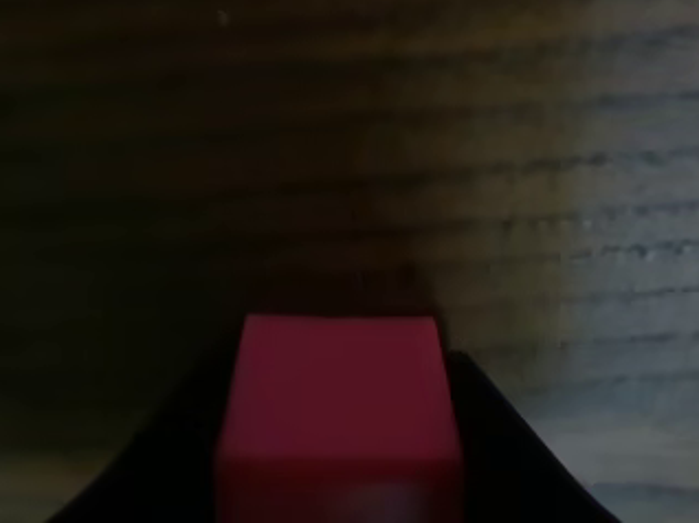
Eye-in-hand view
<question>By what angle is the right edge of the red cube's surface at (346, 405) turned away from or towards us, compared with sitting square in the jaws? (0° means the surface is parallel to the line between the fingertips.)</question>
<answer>Away by 4 deg.</answer>
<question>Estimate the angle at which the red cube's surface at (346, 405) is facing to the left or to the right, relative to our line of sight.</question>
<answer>Right by 6 deg.</answer>
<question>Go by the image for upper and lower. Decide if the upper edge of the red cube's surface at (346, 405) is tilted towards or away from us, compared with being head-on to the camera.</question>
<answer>Away.</answer>
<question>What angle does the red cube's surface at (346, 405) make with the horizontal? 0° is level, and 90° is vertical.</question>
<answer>83 deg.</answer>
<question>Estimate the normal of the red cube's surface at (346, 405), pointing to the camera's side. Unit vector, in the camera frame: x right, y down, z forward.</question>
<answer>(0.07, -0.84, -0.55)</answer>
